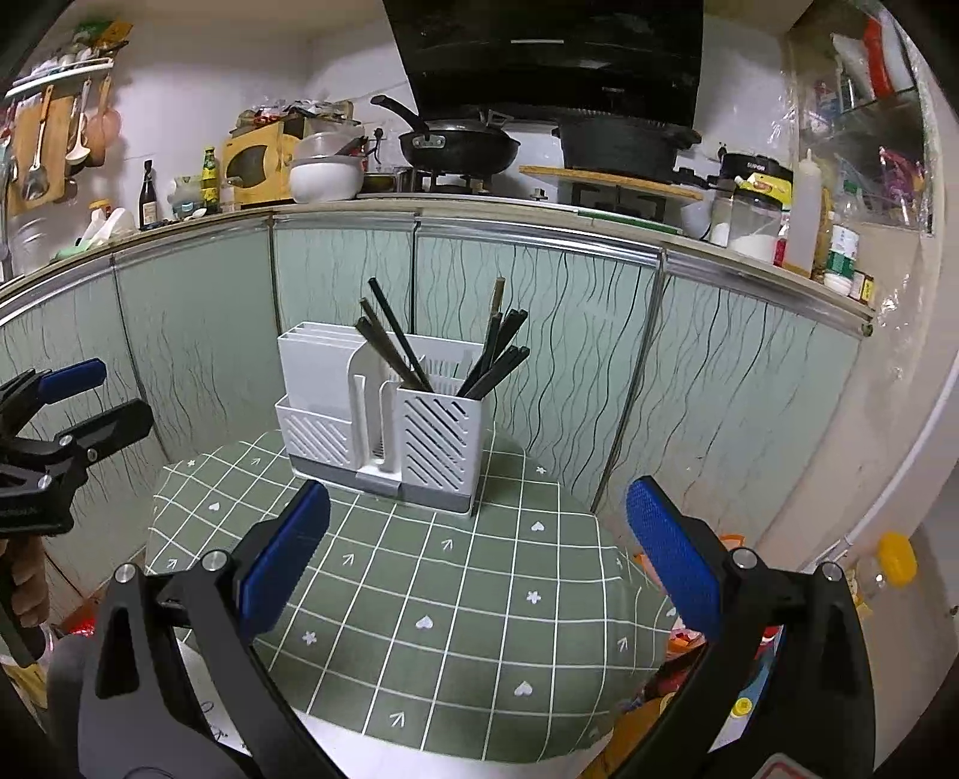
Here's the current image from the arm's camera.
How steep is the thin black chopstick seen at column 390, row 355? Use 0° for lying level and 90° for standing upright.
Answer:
54 degrees
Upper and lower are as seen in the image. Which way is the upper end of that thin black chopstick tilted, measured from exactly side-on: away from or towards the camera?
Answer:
towards
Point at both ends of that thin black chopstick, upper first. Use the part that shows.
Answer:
column 358, row 319 and column 422, row 391
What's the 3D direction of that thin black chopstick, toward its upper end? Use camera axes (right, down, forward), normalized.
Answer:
[-0.43, -0.59, -0.69]
